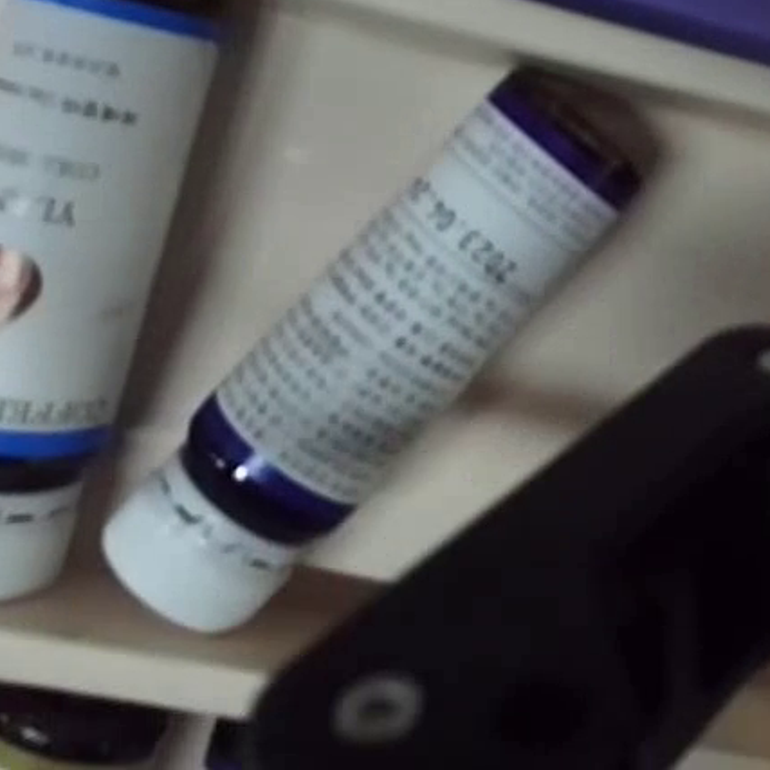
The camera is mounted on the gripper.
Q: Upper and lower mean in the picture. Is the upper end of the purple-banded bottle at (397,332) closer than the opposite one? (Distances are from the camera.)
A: yes
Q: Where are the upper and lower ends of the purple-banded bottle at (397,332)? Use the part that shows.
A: (608,97) and (149,607)
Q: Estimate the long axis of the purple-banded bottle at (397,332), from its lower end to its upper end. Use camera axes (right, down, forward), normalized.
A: x=0.62, y=-0.73, z=-0.27
